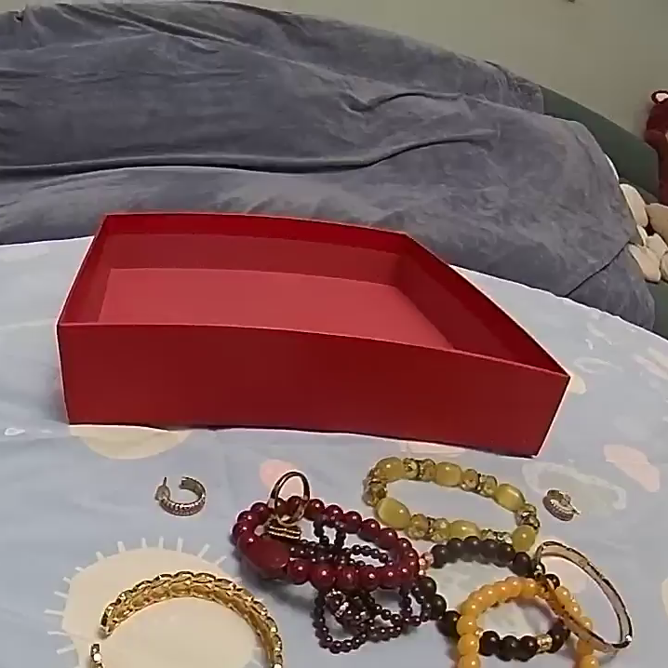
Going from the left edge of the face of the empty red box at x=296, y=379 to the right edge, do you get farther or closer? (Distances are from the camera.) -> farther
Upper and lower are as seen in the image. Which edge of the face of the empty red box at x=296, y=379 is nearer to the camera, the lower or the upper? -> upper
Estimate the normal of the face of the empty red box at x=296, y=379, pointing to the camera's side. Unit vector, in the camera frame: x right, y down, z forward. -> [0.23, 0.41, -0.88]
